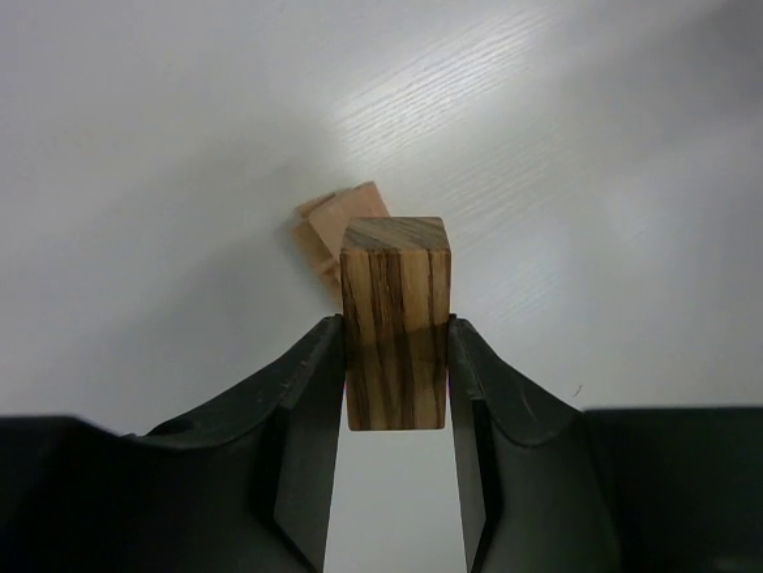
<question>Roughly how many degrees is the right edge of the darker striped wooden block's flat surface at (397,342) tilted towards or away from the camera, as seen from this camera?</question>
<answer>1° towards the camera</answer>
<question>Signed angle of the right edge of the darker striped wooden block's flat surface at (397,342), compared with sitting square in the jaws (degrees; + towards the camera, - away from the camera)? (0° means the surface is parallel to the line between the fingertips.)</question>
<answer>-1</answer>
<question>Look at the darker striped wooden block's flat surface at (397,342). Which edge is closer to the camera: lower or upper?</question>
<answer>the upper edge</answer>
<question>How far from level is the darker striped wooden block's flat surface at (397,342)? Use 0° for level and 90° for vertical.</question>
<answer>13°</answer>
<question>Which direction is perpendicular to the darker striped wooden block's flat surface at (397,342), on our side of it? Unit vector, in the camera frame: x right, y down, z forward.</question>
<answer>(-0.04, 0.41, -0.91)</answer>
